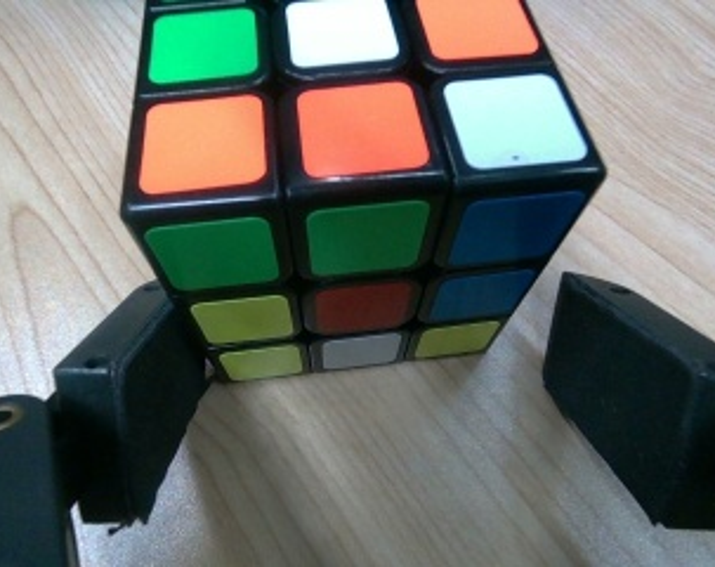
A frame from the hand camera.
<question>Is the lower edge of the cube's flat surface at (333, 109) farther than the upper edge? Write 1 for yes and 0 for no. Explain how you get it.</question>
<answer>Normal (right, down, forward): [0.03, -0.42, -0.91]
Result: 0</answer>
